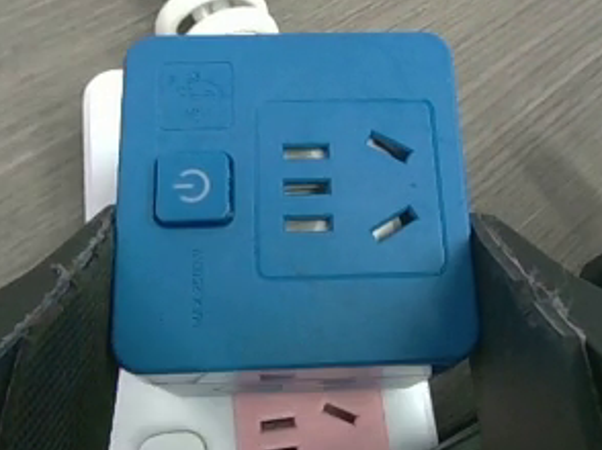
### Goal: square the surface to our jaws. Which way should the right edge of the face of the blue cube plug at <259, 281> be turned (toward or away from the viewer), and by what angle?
Turn it toward the viewer by 2 degrees

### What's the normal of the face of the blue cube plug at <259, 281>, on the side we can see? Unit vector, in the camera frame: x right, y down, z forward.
(0.02, -0.20, -0.98)

